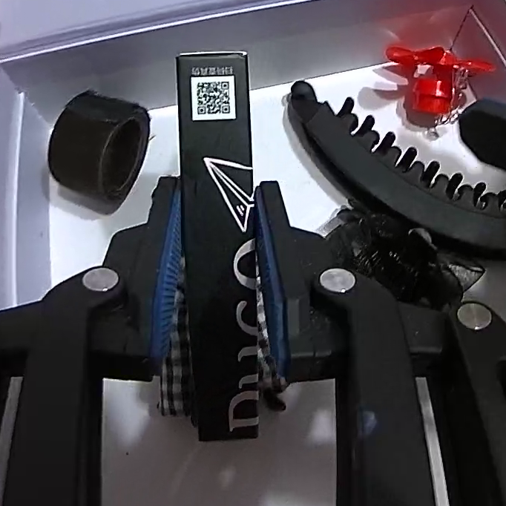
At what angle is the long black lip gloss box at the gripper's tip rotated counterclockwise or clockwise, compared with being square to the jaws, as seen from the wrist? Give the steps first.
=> Ends: upper [212, 53]; lower [223, 440]
Axis, lower to upper (right, down, forward): x=-0.03, y=-0.98, z=-0.17
Fingers: x=-0.09, y=-0.61, z=0.79
Result: Counterclockwise by 2 degrees.
